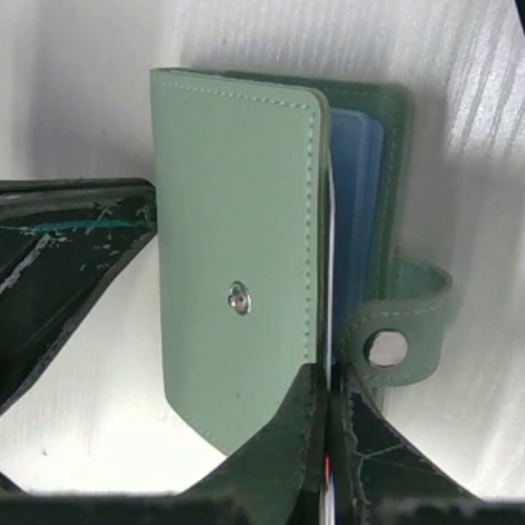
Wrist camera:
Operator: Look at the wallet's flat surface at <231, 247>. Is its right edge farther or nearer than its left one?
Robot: nearer
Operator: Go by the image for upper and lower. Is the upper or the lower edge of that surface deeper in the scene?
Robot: the lower edge
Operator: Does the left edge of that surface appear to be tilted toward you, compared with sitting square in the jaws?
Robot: no
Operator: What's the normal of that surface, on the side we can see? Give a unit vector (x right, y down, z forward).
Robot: (-0.79, 0.16, -0.59)
